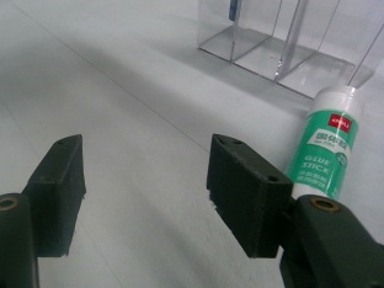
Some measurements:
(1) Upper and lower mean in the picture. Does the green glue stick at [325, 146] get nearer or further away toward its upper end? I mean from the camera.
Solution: further away
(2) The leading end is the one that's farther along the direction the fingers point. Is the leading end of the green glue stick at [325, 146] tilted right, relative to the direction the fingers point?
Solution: yes
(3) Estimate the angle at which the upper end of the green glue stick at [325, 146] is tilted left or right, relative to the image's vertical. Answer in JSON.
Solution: {"direction": "right", "degrees": 19}
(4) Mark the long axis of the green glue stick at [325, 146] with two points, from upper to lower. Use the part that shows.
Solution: [346, 86] and [306, 202]
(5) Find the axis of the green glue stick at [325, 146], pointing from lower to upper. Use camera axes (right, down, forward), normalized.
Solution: [0.45, -0.67, 0.59]
